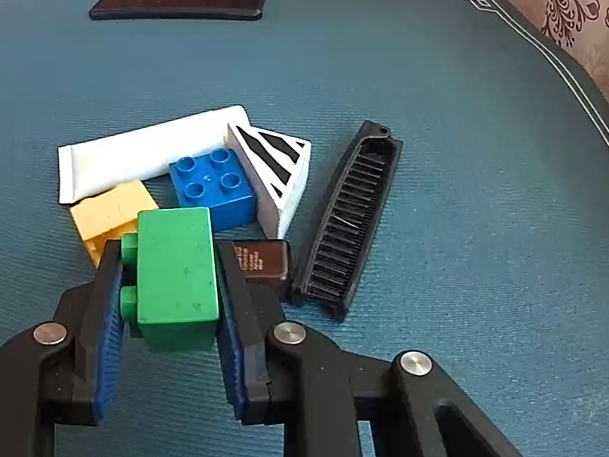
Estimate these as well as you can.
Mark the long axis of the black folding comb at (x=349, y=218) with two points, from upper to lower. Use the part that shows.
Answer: (x=377, y=123) and (x=315, y=311)
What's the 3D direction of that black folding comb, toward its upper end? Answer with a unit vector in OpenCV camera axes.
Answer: [0.32, -0.76, 0.56]
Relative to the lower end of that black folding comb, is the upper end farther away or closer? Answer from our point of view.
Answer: Farther away.
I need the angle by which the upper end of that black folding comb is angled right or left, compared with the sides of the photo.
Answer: Right by 18°.
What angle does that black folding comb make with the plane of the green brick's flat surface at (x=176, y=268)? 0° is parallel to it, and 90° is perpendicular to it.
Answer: 1°.
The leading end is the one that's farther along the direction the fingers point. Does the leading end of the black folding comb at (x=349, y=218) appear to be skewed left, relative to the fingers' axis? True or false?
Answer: False.
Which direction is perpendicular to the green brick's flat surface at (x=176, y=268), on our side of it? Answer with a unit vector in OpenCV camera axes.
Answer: [0.19, -0.51, -0.84]
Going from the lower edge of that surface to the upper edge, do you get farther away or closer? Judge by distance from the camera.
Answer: Farther away.
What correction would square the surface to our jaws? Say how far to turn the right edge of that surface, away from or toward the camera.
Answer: Turn it away from the camera by 5°.
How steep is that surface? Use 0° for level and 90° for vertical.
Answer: 8°.
